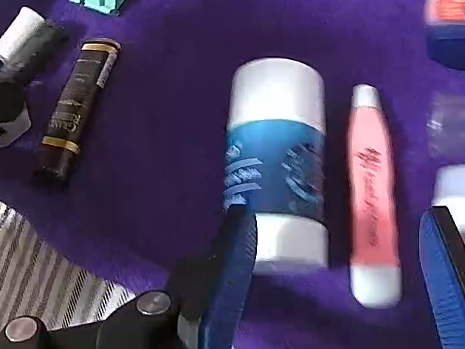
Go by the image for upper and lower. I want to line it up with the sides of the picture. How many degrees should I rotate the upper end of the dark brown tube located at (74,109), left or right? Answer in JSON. {"turn": "left", "degrees": 21}
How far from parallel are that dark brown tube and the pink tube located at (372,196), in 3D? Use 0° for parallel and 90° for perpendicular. 7°
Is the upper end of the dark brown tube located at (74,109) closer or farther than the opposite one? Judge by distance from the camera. Farther
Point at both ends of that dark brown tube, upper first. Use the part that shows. (106,36) and (48,184)
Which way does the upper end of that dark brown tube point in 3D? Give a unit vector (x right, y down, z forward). (0.21, -0.93, 0.31)
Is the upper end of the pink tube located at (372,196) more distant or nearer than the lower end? More distant
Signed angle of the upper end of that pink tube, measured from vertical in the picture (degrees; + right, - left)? -2
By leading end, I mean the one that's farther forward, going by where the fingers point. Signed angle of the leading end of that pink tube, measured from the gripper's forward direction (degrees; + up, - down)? 46
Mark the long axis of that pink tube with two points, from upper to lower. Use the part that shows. (367,84) and (375,308)
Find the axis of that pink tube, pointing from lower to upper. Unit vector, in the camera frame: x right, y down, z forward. (0.09, -0.94, 0.34)
